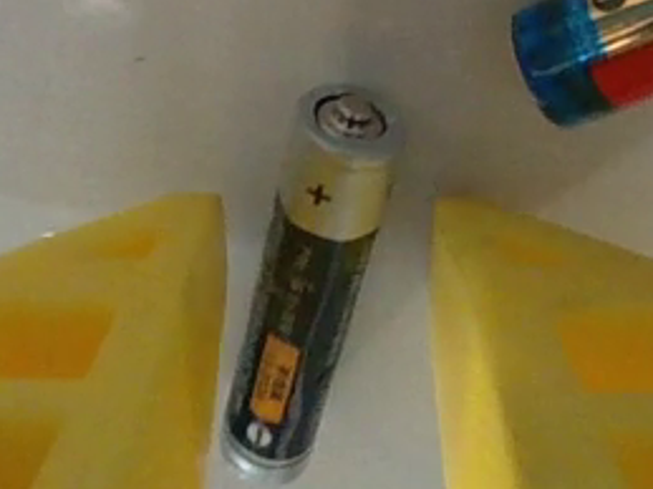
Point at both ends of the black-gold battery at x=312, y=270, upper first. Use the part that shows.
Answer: x=362, y=88 and x=256, y=475
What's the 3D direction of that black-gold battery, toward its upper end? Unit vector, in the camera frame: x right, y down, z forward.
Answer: (0.22, -0.75, -0.63)
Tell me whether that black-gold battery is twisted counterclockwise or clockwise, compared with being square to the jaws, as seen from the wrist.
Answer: Clockwise
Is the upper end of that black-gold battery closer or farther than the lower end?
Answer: Closer
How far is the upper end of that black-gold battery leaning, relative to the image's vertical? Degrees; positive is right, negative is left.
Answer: 15
